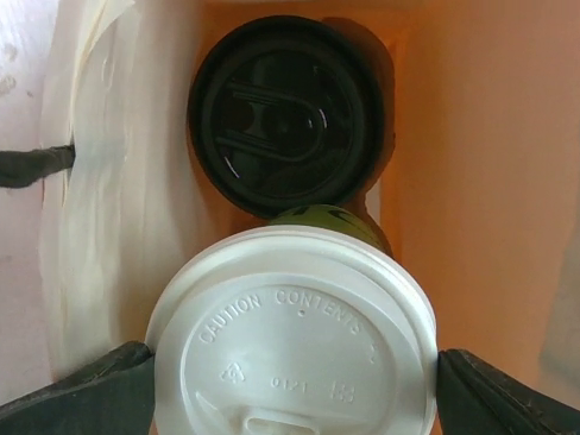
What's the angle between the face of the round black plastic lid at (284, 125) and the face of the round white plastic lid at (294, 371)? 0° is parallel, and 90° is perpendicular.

5 degrees

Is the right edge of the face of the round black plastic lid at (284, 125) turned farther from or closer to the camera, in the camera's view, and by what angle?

Closer by 3 degrees

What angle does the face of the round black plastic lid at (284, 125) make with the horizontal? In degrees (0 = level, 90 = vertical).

45 degrees

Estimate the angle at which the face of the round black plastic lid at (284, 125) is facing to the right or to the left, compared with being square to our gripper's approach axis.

Left by 1 degree

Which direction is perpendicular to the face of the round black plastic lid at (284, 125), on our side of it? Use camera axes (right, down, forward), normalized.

[-0.03, 0.18, -0.98]

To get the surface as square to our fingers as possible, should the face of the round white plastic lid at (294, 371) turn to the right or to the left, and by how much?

Turn it right by 4 degrees

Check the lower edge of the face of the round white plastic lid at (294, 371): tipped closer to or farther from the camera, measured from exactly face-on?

Farther

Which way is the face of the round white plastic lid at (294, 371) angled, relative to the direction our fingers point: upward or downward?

Up

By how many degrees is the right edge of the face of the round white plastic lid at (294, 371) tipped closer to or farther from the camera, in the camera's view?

Closer by 4 degrees

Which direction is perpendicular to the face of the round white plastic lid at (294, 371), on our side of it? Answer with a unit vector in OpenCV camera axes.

[-0.07, 0.11, -0.99]

